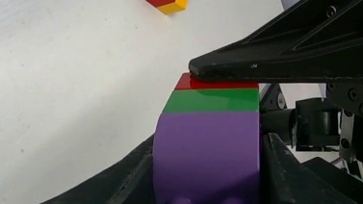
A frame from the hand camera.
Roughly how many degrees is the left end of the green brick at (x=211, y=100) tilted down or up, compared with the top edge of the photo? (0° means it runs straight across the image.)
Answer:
2° down
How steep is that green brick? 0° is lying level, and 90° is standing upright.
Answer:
50°
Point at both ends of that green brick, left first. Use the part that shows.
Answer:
(x=163, y=101) and (x=258, y=99)
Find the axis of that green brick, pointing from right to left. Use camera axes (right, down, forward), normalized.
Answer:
x=-1.00, y=0.03, z=-0.01
